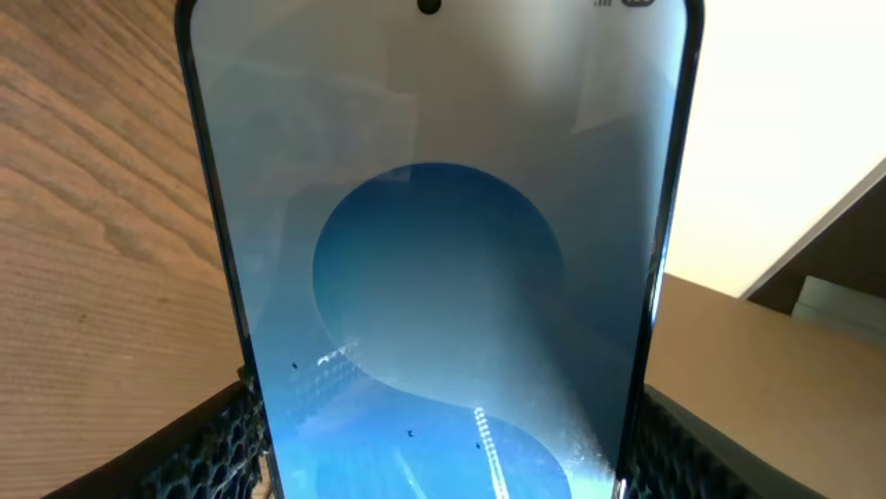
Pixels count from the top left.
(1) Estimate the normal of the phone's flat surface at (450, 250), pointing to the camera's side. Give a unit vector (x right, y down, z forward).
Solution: x=-0.08, y=0.34, z=-0.94
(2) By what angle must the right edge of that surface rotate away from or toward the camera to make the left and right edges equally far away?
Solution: turn it 4 deg away from the camera
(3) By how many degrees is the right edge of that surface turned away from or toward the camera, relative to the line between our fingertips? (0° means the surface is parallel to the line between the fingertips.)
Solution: 4 deg toward the camera
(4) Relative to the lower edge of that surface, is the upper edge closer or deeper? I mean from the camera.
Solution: closer
